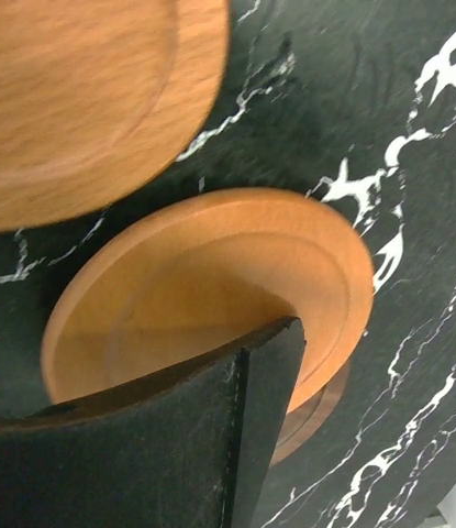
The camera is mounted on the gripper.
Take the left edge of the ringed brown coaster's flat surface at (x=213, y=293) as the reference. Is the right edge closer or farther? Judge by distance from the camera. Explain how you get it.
Normal (right, down, forward): (0.32, 0.48, -0.82)
Result: Farther.
